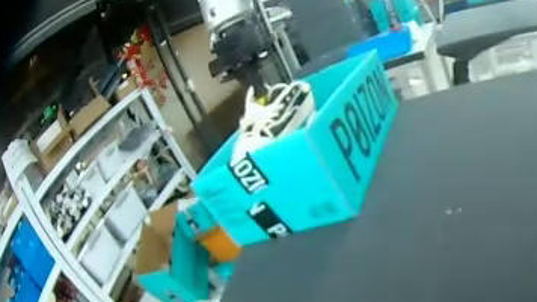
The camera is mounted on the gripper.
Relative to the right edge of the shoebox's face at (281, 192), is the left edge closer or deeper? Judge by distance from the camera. deeper
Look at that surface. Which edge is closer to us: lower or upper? the upper edge
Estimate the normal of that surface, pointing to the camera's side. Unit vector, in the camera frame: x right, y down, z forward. [-0.44, 0.52, -0.73]
